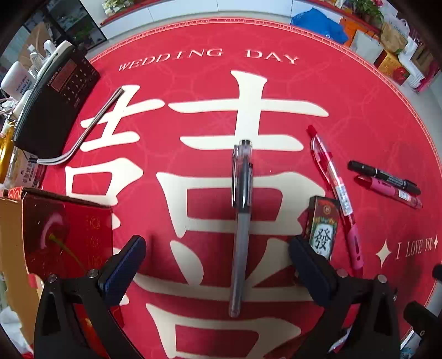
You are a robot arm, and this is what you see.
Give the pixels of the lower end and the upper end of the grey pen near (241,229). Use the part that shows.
(234,317) and (242,139)
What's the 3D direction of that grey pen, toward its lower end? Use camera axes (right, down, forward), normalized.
[-0.04, 0.98, -0.21]
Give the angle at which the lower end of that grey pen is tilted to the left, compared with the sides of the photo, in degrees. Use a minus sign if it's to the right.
3
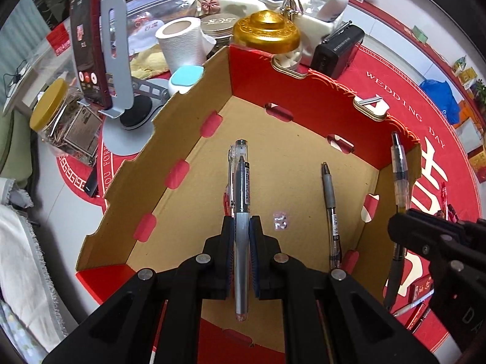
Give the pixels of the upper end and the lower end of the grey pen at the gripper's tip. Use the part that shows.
(242,139) and (241,321)
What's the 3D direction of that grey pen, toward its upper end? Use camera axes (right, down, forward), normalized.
[0.00, -0.96, 0.28]
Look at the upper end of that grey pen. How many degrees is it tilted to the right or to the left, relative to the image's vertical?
0 deg
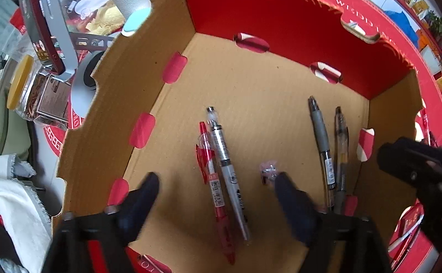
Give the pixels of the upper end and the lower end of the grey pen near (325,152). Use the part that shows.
(310,96) and (332,210)
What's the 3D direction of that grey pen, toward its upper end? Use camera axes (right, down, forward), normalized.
[-0.18, -0.97, 0.16]
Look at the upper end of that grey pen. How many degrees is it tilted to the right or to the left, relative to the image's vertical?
To the left by 11 deg
